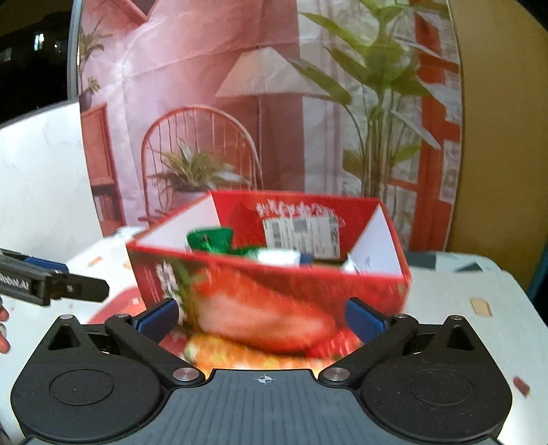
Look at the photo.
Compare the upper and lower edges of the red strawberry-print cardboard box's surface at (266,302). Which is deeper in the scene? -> The lower edge.
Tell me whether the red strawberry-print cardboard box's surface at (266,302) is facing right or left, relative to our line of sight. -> Left.
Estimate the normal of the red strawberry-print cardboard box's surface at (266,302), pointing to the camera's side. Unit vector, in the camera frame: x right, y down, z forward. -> x=-0.28, y=0.36, z=-0.89
